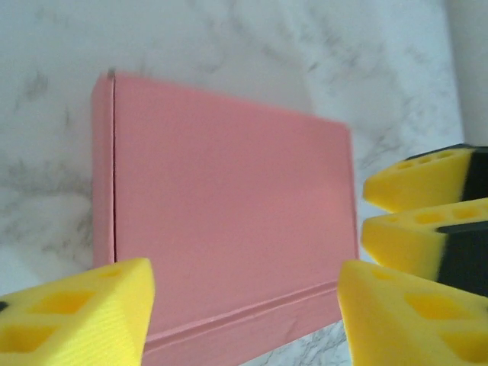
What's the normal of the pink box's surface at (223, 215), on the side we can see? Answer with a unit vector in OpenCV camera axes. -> (0.62, -0.06, -0.78)
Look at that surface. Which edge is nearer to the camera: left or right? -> The left edge.
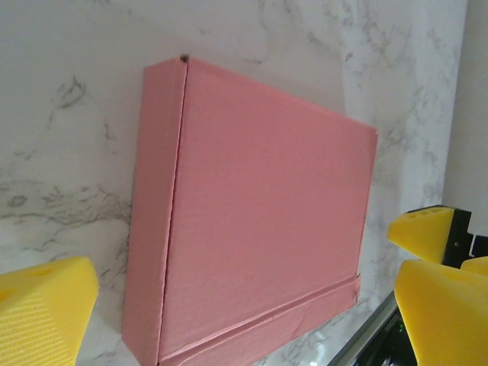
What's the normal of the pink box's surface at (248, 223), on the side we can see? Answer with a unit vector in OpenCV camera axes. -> (0.70, 0.15, -0.70)
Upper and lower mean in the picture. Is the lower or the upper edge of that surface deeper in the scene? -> The lower edge.
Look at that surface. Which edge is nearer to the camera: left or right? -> The left edge.
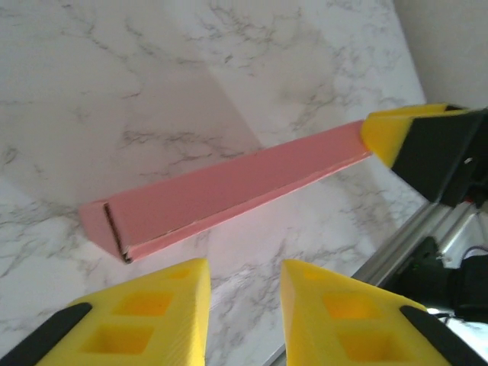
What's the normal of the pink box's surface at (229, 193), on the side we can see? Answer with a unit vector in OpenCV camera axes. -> (0.40, -0.35, -0.85)
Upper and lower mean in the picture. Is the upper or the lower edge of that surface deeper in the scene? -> The upper edge.
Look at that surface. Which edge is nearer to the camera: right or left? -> The left edge.
